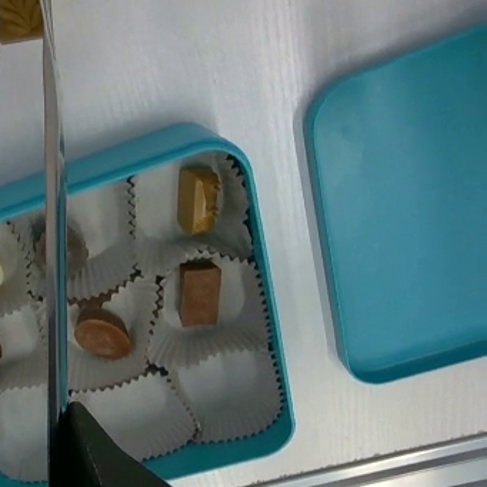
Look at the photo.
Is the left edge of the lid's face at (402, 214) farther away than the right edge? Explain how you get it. Normal (right, down, forward): x=0.28, y=0.32, z=-0.90
Result: no
